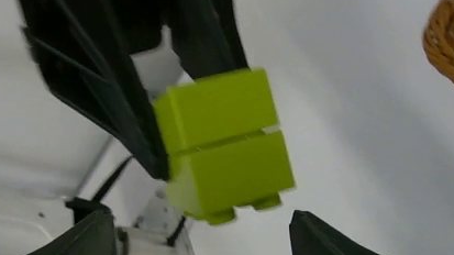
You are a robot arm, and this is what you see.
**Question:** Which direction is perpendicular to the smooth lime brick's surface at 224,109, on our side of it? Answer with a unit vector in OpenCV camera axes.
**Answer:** [0.29, -0.08, -0.95]

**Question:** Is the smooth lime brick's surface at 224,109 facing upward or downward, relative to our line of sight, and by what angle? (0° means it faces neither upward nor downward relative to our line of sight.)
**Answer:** upward by 7 degrees

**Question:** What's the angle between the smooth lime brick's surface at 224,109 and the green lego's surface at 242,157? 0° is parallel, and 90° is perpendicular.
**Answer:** 2 degrees

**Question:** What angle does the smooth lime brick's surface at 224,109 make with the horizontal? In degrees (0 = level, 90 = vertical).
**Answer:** 68 degrees

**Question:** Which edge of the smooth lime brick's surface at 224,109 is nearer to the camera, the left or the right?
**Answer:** the left edge

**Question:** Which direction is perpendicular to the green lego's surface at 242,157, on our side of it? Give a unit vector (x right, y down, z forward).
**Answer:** [0.27, -0.07, -0.96]

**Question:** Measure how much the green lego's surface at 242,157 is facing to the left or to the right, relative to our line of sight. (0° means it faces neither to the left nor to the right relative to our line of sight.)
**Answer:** to the right by 18 degrees

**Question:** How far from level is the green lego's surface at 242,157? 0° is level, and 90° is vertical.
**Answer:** 67 degrees

